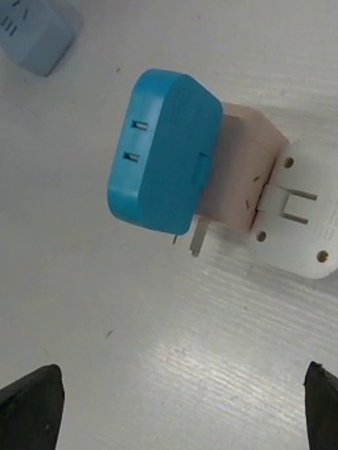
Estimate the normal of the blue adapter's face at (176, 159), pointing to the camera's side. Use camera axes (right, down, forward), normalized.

[0.80, 0.25, -0.55]

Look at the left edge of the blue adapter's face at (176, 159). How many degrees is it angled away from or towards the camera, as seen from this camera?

55 degrees towards

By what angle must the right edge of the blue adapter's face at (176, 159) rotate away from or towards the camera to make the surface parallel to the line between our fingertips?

turn it 56 degrees towards the camera

